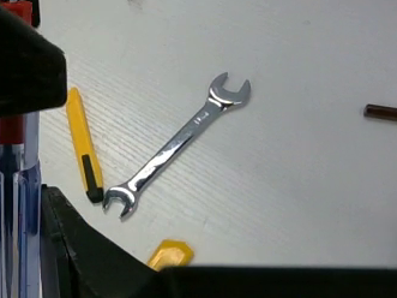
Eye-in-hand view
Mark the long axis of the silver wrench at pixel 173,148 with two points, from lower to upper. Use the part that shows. 108,214 and 243,76
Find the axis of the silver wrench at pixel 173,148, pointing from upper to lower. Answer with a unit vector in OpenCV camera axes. [-0.65, 0.71, -0.28]
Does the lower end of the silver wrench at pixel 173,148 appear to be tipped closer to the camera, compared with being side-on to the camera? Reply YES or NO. YES
